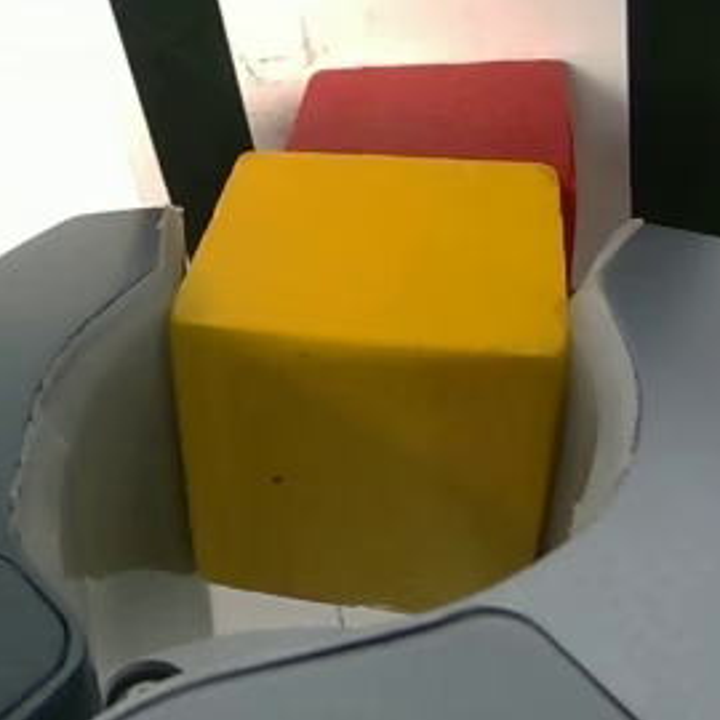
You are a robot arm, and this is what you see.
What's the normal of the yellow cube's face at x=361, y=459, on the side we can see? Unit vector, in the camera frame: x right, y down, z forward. x=-0.12, y=0.55, z=-0.83
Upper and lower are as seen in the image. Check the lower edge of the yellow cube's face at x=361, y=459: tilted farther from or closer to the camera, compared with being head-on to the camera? farther from the camera
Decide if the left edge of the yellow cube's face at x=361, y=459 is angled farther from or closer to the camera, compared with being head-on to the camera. farther from the camera
